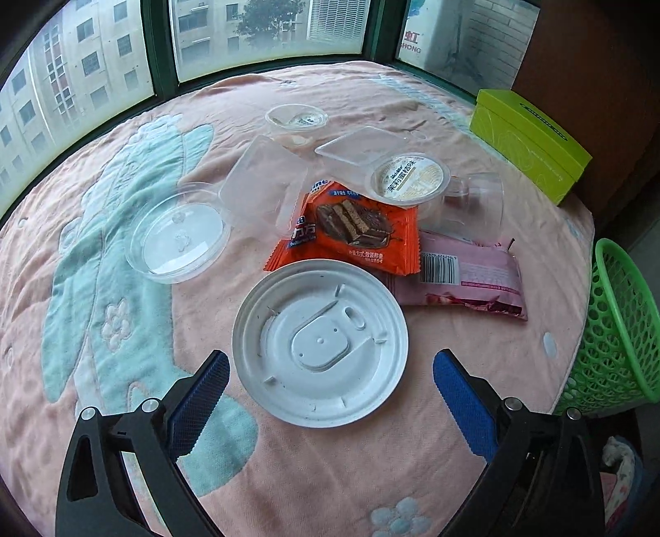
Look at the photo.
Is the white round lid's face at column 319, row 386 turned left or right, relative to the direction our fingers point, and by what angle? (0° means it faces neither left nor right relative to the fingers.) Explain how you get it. Normal (right, down, forward): (-0.01, -0.51, -0.86)
Fingers: (-0.01, -0.22, 0.98)
Result: 2° left
